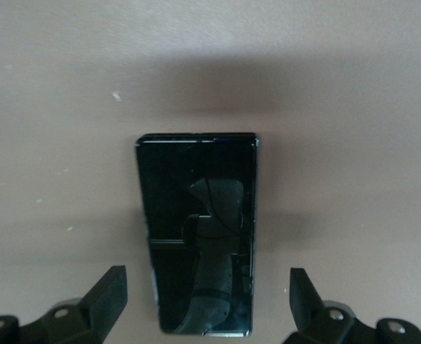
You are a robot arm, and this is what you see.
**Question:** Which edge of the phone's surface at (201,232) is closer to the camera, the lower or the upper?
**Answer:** upper

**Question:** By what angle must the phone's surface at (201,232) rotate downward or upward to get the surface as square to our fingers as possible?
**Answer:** turn it 15 degrees up

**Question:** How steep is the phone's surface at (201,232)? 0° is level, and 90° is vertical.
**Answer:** 1 degree

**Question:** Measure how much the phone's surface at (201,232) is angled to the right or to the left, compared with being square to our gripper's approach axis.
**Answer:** 1 degree left

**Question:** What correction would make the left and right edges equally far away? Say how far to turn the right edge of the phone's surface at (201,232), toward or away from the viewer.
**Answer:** turn it 7 degrees away from the viewer

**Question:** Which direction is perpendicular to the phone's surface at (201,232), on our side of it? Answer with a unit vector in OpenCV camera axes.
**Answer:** x=-0.07, y=0.37, z=-0.93

